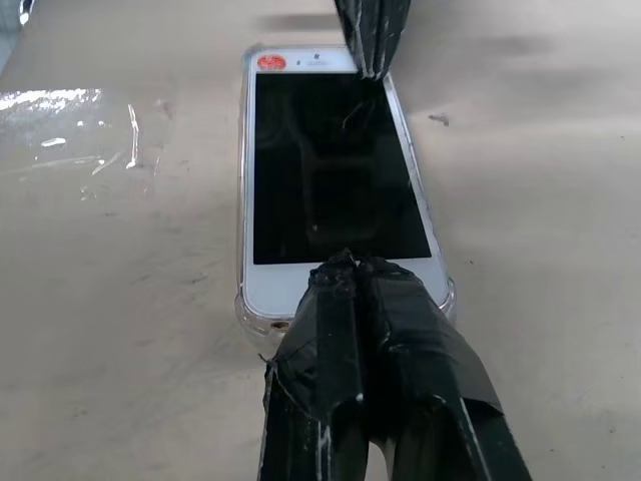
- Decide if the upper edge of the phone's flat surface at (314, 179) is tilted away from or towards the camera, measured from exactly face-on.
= Away from the camera
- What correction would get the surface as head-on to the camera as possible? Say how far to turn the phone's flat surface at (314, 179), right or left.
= Turn it left by 4°
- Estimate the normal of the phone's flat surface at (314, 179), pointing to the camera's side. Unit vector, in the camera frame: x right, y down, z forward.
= x=0.06, y=-0.52, z=-0.85
